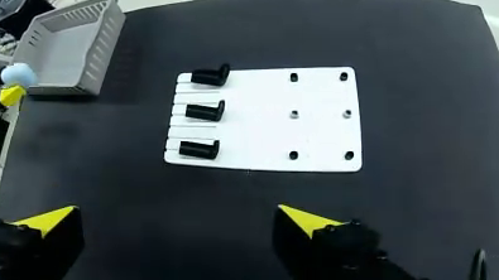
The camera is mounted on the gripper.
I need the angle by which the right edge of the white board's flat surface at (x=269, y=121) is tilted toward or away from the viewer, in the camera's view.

6° toward the viewer

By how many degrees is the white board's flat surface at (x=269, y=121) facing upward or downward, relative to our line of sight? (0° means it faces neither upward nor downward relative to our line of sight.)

20° upward

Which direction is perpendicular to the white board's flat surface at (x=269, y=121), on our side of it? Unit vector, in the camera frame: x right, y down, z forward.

[-0.17, -0.27, -0.95]

